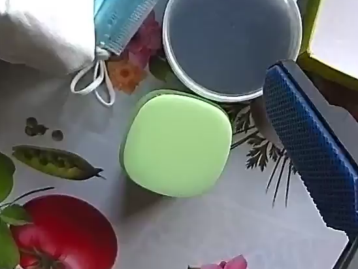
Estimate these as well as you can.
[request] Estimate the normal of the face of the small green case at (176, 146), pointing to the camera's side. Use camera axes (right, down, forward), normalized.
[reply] [0.06, 0.05, -1.00]
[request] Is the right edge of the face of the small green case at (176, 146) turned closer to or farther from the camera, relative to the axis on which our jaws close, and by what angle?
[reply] 8 degrees closer
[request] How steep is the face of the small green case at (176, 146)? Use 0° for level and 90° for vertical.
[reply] 0 degrees
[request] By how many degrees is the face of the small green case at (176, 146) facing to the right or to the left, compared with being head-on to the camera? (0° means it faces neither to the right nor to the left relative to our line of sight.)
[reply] 3 degrees right
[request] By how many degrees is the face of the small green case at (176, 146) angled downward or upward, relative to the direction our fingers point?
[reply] 39 degrees up
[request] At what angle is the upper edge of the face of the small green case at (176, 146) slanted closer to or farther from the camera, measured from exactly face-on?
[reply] 4 degrees closer
